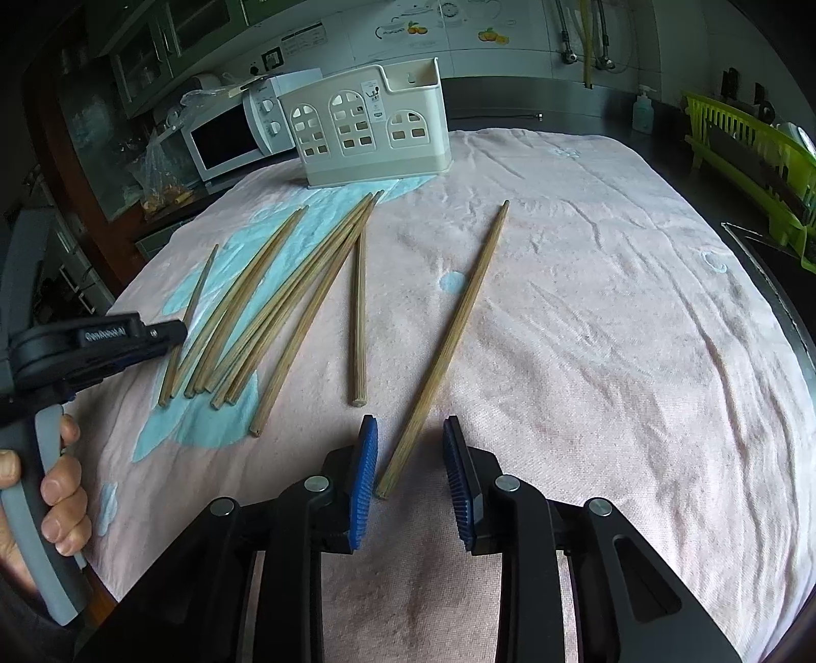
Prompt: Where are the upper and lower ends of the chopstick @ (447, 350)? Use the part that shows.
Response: (507, 200) and (380, 497)

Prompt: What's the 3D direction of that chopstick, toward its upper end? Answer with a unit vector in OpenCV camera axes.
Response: x=0.39, y=-0.73, z=0.56

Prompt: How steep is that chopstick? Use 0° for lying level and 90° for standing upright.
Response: 0°

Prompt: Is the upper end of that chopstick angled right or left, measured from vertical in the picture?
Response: Right

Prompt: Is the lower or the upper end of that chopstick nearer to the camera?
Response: Lower

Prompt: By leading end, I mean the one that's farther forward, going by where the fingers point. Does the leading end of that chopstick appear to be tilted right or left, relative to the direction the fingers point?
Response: Right

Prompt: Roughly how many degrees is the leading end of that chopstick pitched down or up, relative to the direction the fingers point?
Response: 40° up

